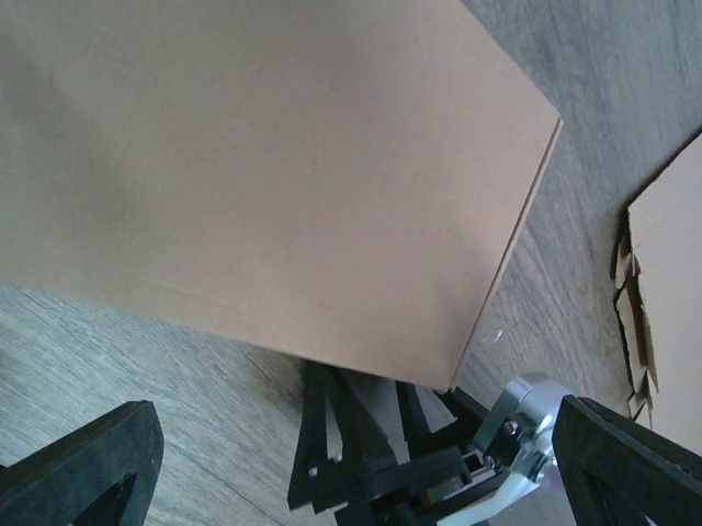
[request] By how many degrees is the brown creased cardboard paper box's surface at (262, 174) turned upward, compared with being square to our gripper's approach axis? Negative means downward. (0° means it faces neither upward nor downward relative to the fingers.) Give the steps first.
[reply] Normal (right, down, forward): x=0.54, y=0.22, z=-0.81
Fingers: x=0.01, y=-0.41, z=0.91
Result: 9
